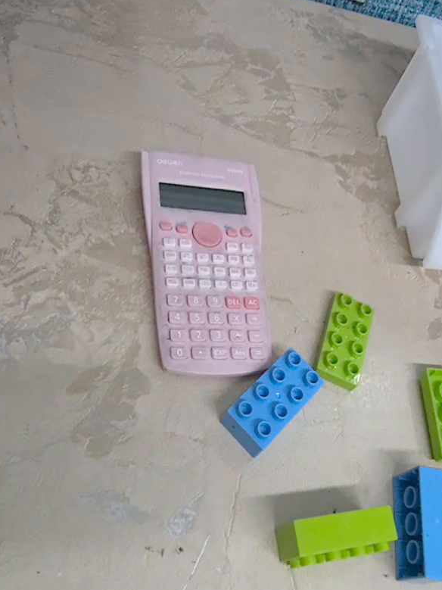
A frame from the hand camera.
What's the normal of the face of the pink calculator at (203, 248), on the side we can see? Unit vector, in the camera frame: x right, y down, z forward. [0.24, -0.48, -0.84]
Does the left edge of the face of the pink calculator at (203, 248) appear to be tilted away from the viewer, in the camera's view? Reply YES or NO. NO
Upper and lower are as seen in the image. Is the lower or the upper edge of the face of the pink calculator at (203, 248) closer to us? lower
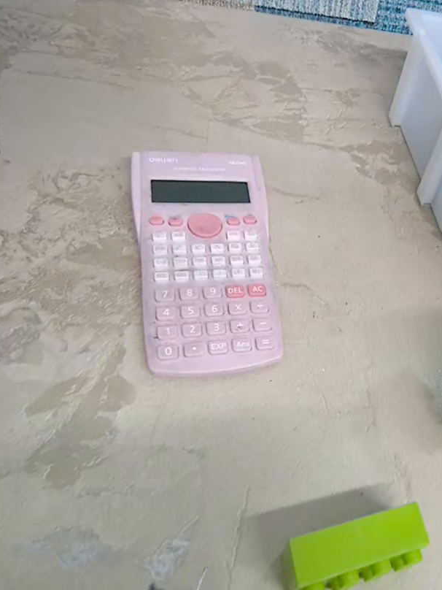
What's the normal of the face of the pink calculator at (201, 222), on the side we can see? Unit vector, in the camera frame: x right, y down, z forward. [0.03, -0.56, -0.83]
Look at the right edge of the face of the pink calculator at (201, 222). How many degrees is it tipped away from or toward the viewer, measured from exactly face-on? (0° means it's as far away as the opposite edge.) 1° away
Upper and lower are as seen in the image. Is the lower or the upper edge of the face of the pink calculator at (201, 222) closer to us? lower
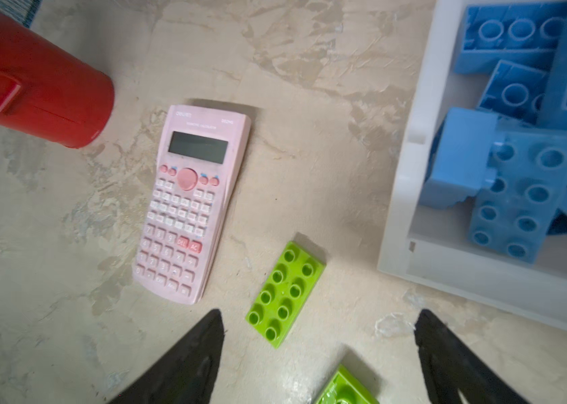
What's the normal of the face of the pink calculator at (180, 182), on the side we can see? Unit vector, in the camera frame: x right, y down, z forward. [-0.39, -0.11, -0.91]
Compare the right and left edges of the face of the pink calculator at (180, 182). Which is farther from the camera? left
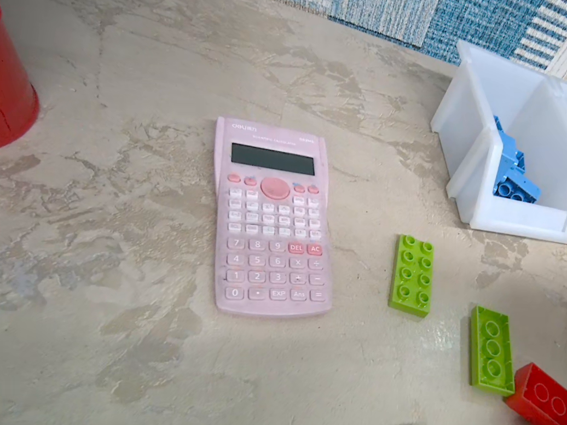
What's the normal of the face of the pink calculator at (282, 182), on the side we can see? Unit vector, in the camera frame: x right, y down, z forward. [0.15, -0.60, -0.78]
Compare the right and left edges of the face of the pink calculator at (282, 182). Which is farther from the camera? right
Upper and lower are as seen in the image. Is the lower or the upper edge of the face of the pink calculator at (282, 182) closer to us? lower
